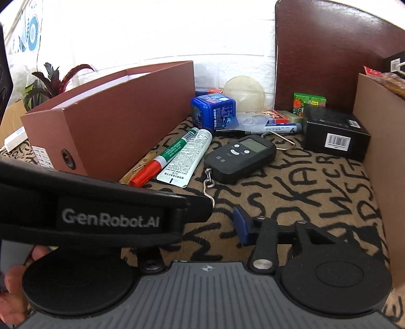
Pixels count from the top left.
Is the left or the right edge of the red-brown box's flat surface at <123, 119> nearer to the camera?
Left.
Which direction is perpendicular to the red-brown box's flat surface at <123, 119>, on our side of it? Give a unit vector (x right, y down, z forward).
(0.93, 0.19, -0.32)
